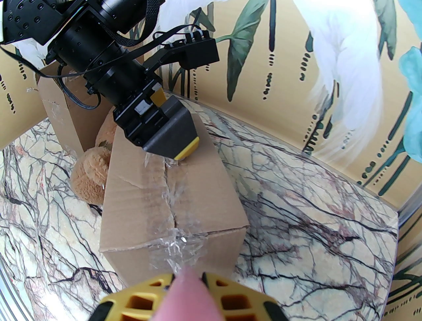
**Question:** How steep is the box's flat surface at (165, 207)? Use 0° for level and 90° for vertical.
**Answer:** 5°

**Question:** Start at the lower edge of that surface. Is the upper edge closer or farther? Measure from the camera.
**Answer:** farther

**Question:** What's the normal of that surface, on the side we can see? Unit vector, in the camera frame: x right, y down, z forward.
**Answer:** [0.05, -0.74, -0.67]

